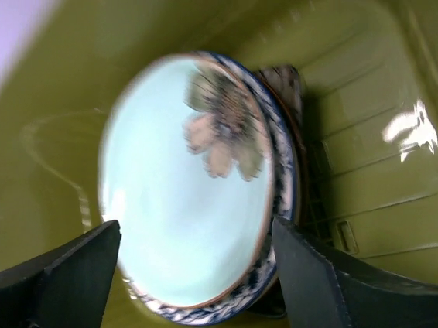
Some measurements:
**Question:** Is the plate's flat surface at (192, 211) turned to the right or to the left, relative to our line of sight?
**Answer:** Left

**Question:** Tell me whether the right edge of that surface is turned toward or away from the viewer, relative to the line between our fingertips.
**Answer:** Toward

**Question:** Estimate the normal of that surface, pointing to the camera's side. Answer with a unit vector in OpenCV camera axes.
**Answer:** [-0.58, -0.13, -0.80]

